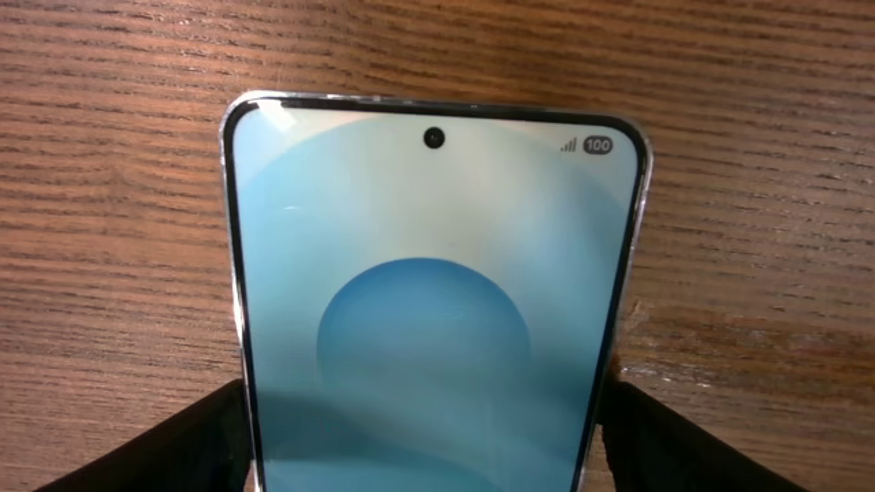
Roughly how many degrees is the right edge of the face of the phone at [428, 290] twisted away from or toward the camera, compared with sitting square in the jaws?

away from the camera by 2 degrees

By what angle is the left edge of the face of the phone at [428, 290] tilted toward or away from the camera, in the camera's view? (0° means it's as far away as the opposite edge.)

0 degrees

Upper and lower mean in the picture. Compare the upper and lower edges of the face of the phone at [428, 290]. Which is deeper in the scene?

the lower edge

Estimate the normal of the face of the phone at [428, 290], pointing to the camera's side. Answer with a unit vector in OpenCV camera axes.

x=0.02, y=0.32, z=-0.95

